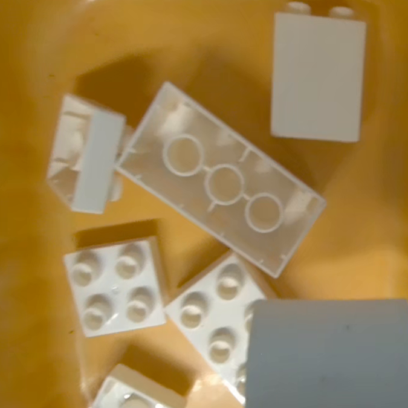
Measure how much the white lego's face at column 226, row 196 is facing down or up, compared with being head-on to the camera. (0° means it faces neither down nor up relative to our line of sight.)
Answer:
down by 5°
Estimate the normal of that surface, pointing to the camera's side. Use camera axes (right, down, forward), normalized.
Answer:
x=-0.15, y=0.11, z=-0.98
